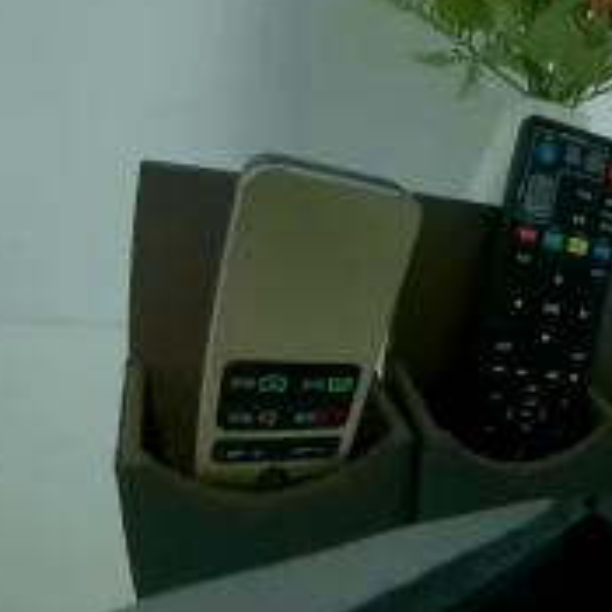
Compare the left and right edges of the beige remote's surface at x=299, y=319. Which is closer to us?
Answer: left
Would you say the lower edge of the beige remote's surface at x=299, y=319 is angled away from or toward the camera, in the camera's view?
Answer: away
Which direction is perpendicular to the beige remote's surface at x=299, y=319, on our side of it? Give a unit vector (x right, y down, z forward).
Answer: x=0.17, y=0.49, z=-0.86
